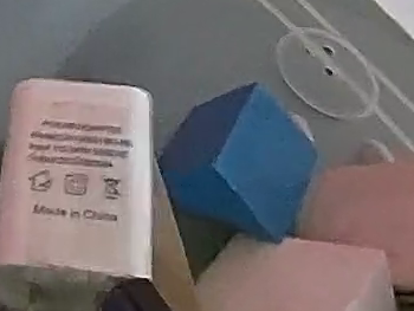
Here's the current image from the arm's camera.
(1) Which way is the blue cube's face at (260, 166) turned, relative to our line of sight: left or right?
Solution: Right.
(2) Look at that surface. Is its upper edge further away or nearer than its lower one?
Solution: Further away.
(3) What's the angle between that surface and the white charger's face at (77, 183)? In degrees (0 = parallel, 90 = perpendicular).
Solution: 29°.
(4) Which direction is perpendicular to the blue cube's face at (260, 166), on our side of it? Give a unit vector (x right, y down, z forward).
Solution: x=0.66, y=-0.23, z=-0.71
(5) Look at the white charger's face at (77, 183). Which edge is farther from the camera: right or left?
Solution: The right edge.
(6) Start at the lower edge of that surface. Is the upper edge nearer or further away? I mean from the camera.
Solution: Further away.
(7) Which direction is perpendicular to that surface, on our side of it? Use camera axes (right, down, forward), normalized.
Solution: x=0.31, y=-0.58, z=-0.75
